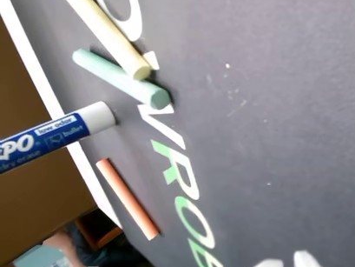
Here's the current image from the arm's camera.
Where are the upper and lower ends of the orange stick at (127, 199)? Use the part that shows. (100, 160) and (154, 237)
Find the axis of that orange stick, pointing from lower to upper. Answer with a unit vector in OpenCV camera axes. x=-0.55, y=-0.81, z=0.19
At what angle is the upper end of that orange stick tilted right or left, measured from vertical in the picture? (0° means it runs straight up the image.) Left by 35°.
